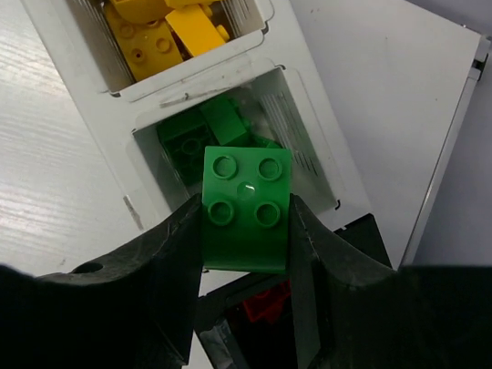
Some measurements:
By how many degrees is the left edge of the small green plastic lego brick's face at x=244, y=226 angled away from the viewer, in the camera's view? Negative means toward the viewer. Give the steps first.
Normal (right, down, forward): [-0.04, -0.02, -1.00]
Result: 2
